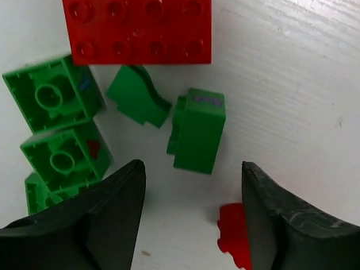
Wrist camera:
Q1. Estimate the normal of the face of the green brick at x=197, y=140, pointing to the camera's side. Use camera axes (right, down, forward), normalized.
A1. [-0.10, 0.46, -0.88]

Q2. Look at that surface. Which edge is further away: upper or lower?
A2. Lower.

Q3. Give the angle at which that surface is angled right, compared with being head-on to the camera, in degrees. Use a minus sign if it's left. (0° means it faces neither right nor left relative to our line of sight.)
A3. -3

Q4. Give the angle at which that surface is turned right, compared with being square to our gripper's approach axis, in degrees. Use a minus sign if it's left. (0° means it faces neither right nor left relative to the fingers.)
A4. -1

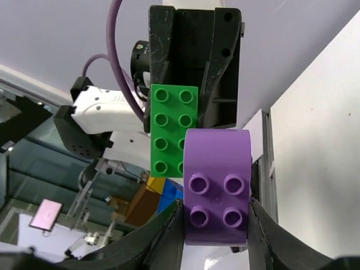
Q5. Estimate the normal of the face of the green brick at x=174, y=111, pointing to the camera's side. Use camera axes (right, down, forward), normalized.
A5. [-0.02, -0.07, -1.00]

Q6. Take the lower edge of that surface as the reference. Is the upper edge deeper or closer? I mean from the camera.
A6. Deeper.

